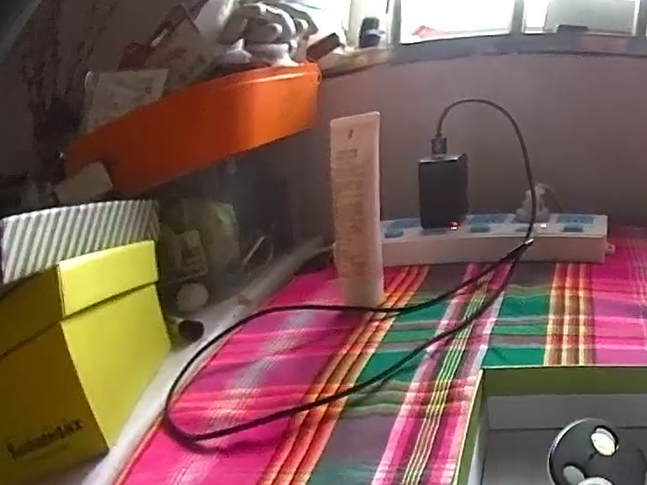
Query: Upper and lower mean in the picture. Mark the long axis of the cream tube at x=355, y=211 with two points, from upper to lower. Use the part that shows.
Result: x=356, y=114 and x=361, y=308
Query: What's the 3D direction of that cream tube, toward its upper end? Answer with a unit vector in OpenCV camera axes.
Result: x=-0.13, y=-0.97, z=-0.19
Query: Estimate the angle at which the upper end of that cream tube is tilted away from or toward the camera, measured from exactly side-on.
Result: 8 degrees toward the camera
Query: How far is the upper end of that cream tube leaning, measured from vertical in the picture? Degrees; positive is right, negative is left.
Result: -1
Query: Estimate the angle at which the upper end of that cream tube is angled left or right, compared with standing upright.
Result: 3 degrees right
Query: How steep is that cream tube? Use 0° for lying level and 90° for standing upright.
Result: 85 degrees
